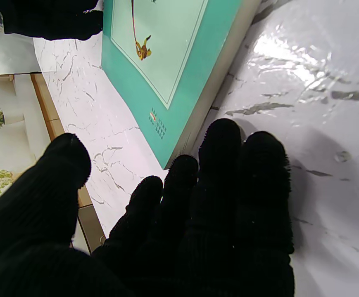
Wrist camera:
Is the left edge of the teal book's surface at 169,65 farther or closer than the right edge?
farther

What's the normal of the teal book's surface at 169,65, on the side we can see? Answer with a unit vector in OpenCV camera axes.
(-0.80, 0.17, -0.58)

